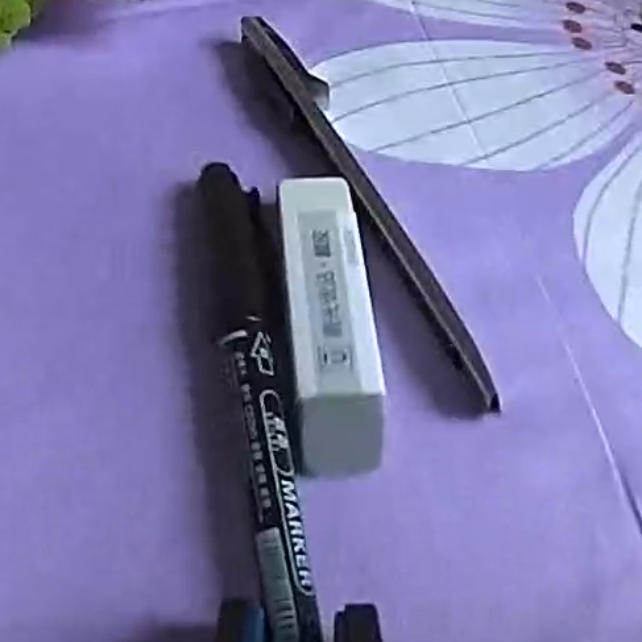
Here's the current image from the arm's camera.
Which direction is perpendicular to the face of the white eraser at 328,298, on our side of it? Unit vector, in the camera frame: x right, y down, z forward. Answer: (0.04, -0.58, -0.82)
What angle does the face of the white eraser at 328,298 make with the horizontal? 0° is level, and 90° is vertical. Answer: 1 degree
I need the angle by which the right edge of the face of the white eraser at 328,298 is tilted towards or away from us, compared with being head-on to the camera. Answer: away by 4 degrees
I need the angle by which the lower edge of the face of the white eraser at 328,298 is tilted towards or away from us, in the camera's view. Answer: towards by 37 degrees
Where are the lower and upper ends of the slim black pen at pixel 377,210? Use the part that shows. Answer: 498,412 and 247,15
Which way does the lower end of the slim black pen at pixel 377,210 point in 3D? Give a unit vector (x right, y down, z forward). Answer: (0.41, 0.78, -0.48)
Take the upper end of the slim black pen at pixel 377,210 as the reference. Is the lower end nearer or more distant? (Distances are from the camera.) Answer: nearer
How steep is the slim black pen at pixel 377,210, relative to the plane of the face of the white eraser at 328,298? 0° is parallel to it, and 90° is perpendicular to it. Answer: 2 degrees
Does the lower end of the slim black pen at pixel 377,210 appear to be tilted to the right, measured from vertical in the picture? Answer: yes
